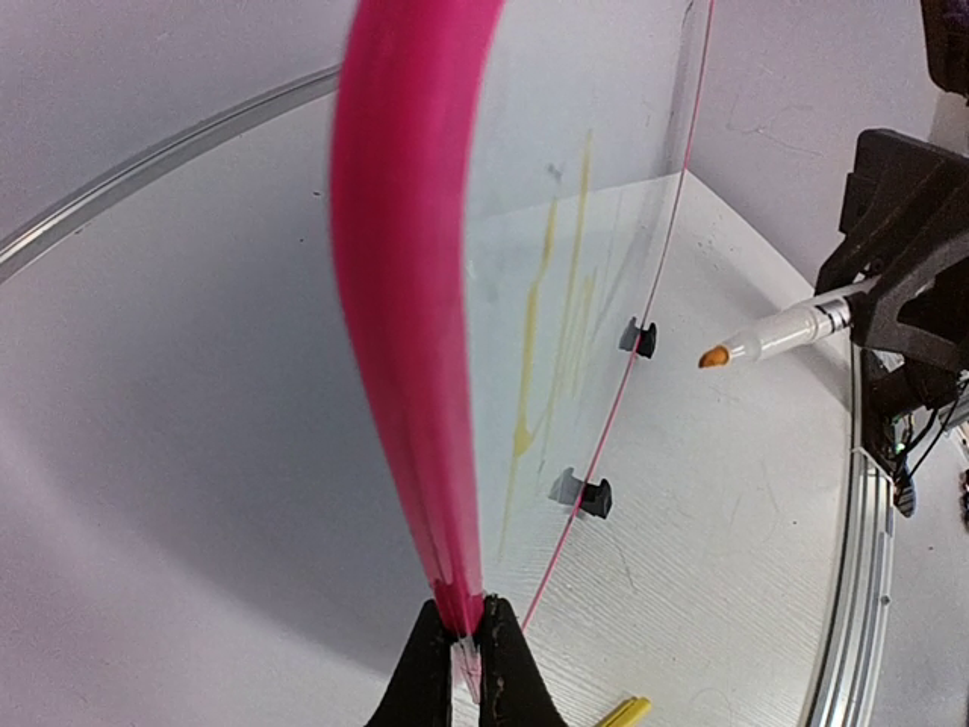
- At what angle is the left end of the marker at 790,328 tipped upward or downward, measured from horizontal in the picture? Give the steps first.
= Ends: left 700,367; right 879,286
Result: 24° down.
